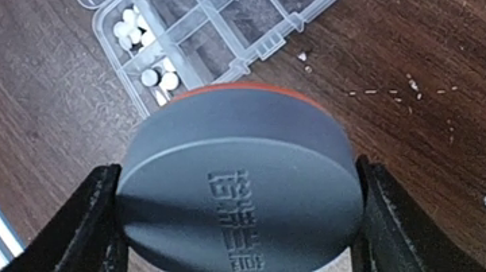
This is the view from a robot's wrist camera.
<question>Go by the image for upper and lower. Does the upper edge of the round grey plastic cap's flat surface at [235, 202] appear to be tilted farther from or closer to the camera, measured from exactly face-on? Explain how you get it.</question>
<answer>Normal (right, down, forward): [0.02, 0.61, -0.79]
Result: Closer</answer>
